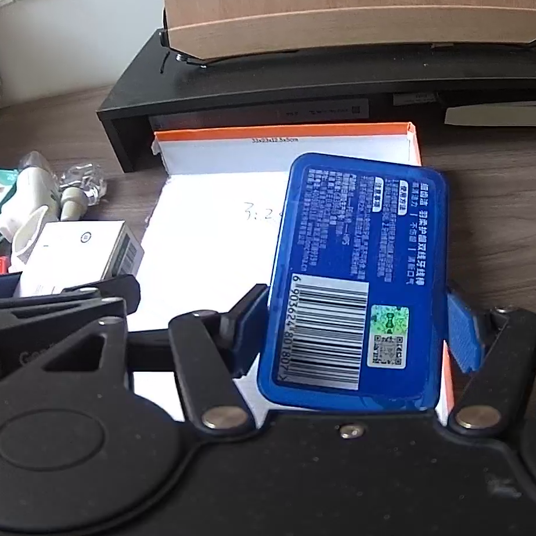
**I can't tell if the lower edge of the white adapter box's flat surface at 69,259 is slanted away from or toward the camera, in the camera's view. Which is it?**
Toward the camera.

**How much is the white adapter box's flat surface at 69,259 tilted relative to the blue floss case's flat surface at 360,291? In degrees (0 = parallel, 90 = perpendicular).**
20 degrees.

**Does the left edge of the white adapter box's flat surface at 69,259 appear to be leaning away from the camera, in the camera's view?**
Yes.

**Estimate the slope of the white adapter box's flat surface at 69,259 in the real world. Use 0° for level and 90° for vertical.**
3 degrees.

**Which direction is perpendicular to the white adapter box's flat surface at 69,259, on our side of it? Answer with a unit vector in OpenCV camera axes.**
[-0.23, -0.55, -0.80]

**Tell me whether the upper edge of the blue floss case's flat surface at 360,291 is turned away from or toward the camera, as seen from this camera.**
Away from the camera.

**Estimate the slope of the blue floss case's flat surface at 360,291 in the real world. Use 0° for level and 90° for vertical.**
21 degrees.

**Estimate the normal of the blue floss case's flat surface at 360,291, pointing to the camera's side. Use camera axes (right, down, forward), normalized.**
[-0.12, -0.27, -0.96]

